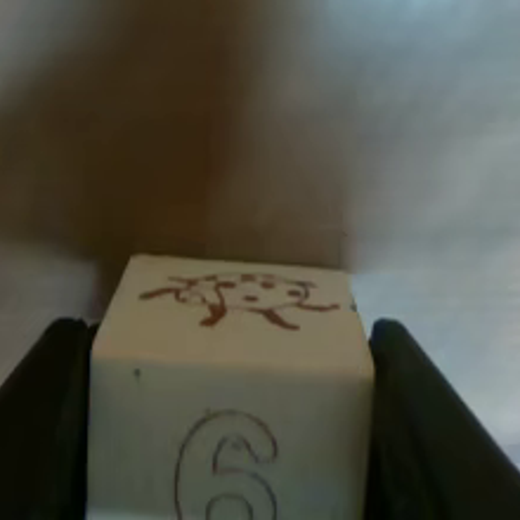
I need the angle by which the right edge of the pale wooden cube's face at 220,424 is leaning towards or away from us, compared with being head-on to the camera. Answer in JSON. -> {"direction": "towards", "degrees": 3}
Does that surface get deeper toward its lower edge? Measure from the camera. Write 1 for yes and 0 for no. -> 1
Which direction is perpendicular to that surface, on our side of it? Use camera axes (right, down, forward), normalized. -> x=0.00, y=0.27, z=-0.96
